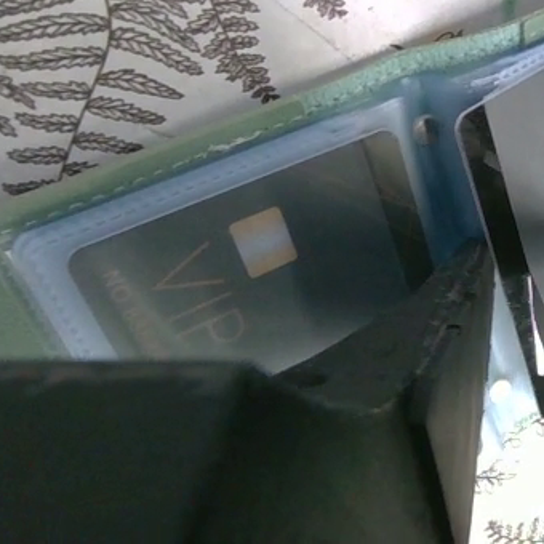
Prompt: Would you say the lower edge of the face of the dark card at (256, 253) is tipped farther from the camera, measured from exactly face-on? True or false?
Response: True.

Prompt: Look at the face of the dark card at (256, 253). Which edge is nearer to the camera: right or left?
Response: Left.

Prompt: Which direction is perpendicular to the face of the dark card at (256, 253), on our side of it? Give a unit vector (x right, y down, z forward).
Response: (0.30, 0.44, -0.85)

